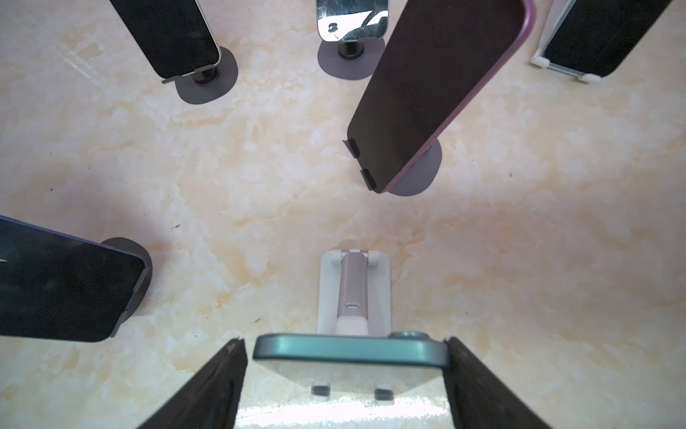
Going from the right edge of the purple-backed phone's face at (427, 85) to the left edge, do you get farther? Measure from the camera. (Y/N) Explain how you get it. Normal (right, down, forward): (-0.84, 0.25, -0.47)
Result: Y
